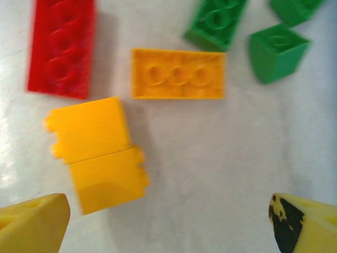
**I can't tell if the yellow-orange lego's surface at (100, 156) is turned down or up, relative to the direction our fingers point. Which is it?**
up

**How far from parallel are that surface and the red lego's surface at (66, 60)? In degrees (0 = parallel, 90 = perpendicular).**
7 degrees

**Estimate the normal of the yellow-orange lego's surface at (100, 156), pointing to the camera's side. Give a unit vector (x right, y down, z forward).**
x=0.23, y=0.05, z=-0.97

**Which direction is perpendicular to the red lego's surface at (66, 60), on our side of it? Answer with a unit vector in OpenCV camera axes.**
x=0.33, y=0.11, z=-0.94

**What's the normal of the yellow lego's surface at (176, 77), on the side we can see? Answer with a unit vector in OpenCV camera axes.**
x=0.23, y=0.07, z=-0.97

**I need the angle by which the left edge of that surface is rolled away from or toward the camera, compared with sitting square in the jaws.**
14 degrees toward

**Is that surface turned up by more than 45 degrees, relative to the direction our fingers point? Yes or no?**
no

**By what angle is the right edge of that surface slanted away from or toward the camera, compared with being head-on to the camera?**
16 degrees away

